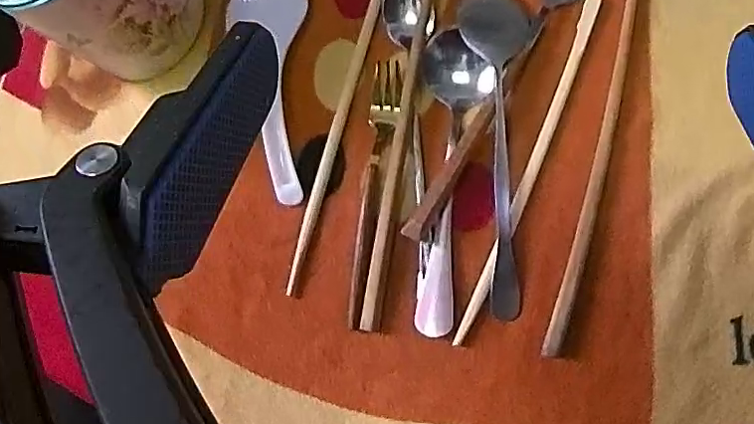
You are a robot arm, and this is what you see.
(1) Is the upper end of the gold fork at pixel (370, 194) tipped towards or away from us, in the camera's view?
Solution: away from us
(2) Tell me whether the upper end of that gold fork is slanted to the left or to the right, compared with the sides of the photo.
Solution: to the right
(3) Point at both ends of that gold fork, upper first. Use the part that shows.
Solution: (393, 57) and (350, 328)
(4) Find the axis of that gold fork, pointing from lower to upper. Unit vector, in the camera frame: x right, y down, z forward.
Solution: x=0.16, y=-0.98, z=0.15
